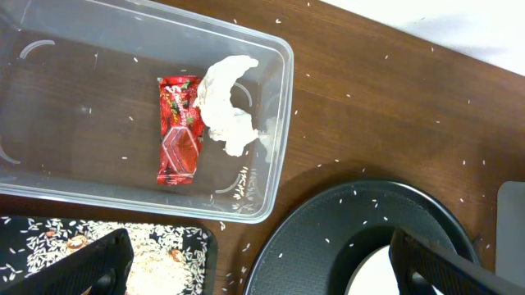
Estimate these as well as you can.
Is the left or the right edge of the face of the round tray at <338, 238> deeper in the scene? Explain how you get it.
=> Normal (right, down, forward): [0.22, -0.11, -0.97]
Result: Right.
